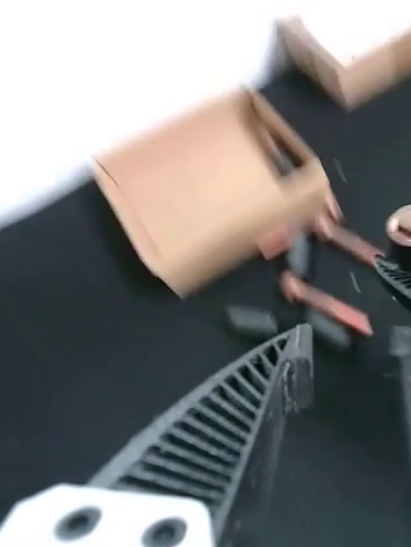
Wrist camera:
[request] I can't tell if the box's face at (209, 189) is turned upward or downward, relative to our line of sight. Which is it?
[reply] Upward.
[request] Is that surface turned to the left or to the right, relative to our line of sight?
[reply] To the left.
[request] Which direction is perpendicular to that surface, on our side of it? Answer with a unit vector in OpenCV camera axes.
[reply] x=-0.39, y=-0.45, z=-0.80
